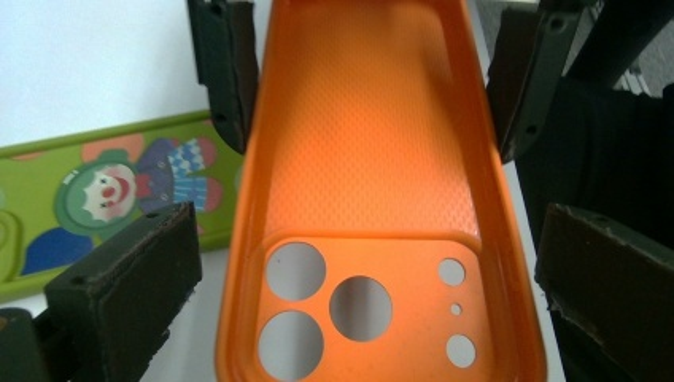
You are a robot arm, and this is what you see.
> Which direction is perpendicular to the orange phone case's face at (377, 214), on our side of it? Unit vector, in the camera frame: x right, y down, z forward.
x=0.02, y=-0.43, z=-0.90
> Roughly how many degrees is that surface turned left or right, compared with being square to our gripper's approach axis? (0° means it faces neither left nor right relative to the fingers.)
2 degrees right.
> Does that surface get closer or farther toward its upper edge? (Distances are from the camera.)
Farther.
